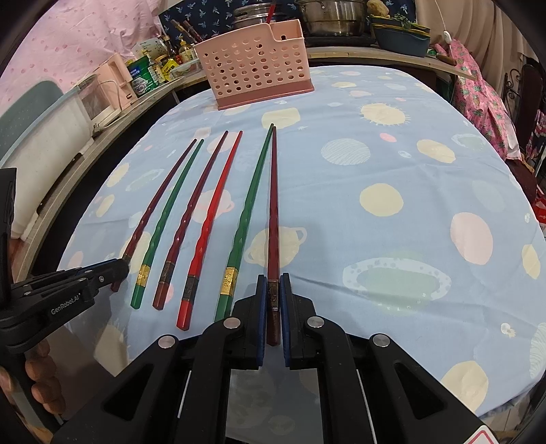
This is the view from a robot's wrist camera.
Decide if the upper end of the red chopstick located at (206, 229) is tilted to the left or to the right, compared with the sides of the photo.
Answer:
To the right.
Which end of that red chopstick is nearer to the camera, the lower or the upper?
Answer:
The lower end.
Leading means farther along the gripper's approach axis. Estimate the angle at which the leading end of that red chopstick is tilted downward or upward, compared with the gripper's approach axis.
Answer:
Upward by 40 degrees.
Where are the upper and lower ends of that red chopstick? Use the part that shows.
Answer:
(241, 130) and (182, 330)
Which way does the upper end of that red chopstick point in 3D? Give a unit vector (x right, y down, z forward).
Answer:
x=0.08, y=-0.80, z=0.60
